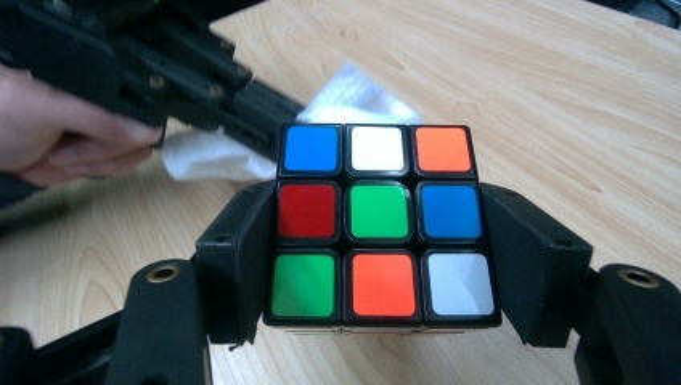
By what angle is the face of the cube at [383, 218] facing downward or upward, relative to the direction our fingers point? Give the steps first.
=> Normal (right, down, forward): [0.00, -0.41, -0.91]
Fingers: [-0.01, -0.31, 0.95]
Result: 42 degrees up
